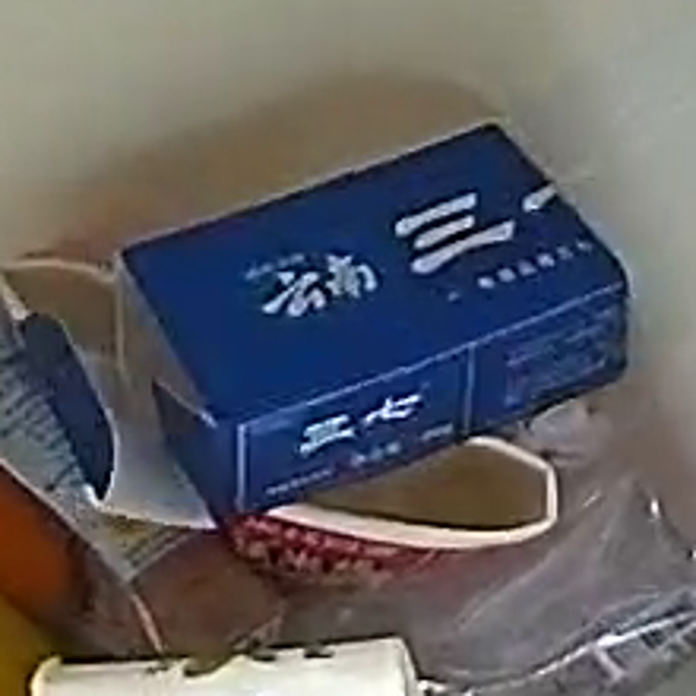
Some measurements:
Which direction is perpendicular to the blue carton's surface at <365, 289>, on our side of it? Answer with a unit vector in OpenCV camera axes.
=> [0.13, -0.46, -0.88]
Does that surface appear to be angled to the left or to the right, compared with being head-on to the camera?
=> to the right
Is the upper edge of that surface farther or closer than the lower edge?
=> farther
